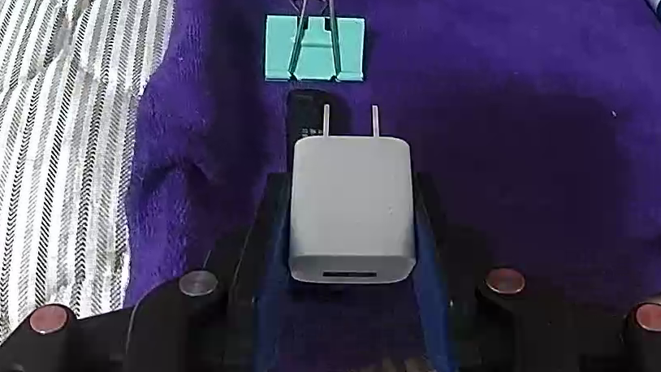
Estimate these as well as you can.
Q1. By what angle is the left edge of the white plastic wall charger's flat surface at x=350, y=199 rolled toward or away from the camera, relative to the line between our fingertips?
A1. Toward the camera by 1°.

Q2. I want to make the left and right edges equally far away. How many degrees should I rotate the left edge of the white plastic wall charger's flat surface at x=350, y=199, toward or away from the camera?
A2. Turn it away from the camera by 2°.

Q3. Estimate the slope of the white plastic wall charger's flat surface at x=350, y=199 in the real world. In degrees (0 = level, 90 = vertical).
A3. 8°.

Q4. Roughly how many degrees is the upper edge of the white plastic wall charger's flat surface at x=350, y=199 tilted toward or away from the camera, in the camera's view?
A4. Away from the camera by 17°.

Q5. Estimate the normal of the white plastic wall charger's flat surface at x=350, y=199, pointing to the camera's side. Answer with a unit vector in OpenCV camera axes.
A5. (0.00, -0.31, -0.95)

